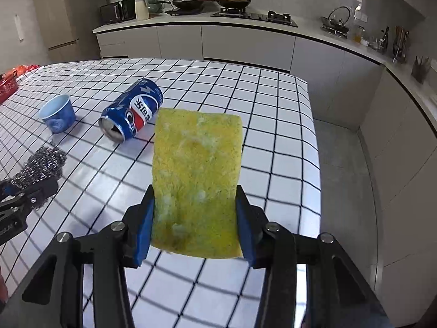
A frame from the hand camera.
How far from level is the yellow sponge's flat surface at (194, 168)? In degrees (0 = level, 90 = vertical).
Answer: 12°
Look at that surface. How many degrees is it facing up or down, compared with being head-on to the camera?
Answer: up by 24°
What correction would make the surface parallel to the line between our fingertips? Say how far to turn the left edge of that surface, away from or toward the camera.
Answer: turn it toward the camera by 4°
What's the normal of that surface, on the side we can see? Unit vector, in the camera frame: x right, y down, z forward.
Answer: x=0.04, y=-0.42, z=-0.90
